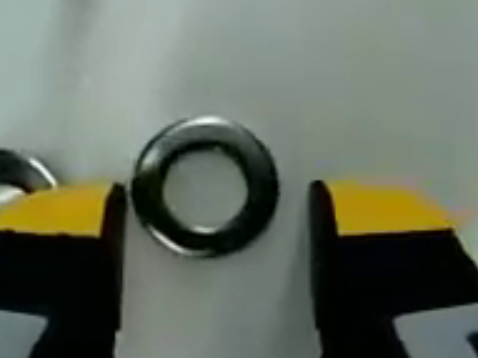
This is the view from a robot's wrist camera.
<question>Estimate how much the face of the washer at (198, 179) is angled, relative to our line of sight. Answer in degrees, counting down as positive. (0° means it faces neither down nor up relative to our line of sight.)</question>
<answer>10</answer>
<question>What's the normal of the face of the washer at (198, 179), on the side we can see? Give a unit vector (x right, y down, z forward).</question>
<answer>[0.04, 0.17, -0.99]</answer>
